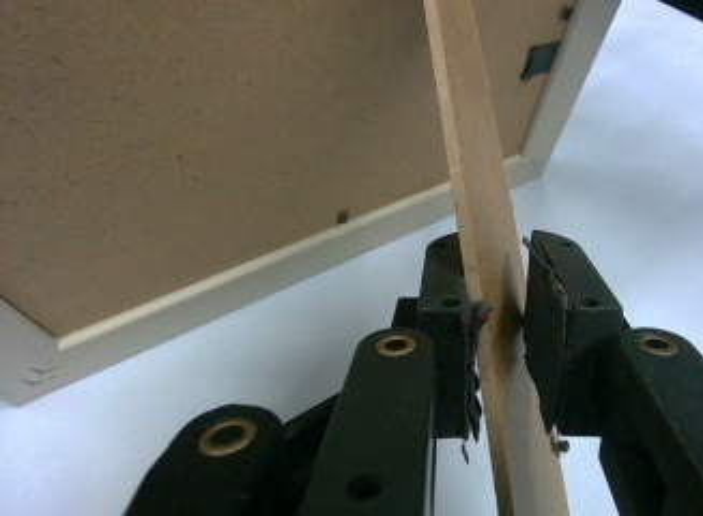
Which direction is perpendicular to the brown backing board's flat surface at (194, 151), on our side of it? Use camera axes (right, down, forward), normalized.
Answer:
x=0.46, y=0.70, z=-0.55
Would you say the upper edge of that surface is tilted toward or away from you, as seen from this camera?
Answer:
toward
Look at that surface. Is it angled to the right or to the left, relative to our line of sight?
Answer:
right
